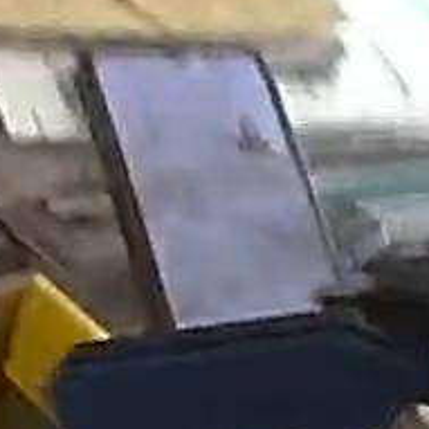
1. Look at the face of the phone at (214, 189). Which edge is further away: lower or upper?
The upper edge
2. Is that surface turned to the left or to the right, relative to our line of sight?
To the right
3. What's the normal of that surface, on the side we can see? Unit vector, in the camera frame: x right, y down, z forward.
(0.41, -0.51, -0.75)
